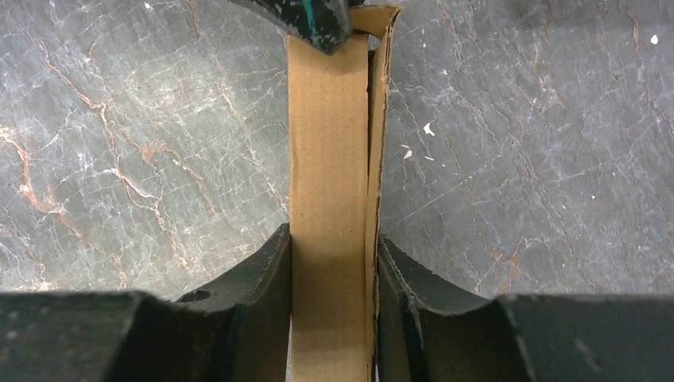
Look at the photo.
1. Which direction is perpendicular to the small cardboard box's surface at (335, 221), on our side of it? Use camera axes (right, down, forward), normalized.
[0.01, 0.03, -1.00]
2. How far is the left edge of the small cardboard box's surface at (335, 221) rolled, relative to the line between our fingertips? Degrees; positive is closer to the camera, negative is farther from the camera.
0
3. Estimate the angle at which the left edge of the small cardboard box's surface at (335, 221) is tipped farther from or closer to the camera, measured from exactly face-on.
0 degrees
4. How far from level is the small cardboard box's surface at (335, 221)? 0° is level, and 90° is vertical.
5 degrees
